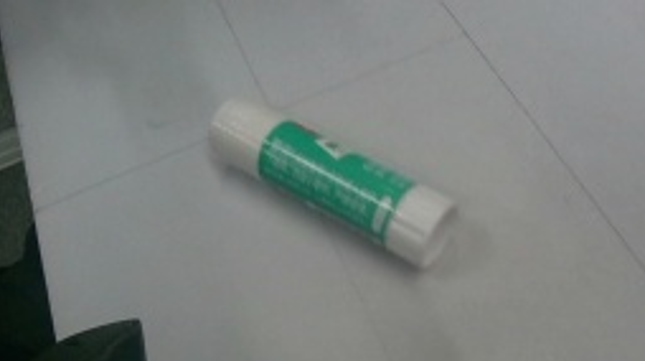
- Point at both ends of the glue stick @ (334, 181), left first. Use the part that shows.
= (213, 119) and (447, 239)
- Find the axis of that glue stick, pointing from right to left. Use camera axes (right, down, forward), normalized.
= (-0.79, -0.39, 0.47)
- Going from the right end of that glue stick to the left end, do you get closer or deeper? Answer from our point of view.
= Deeper
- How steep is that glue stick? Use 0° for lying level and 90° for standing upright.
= 0 deg
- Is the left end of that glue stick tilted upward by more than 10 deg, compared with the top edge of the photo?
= Yes
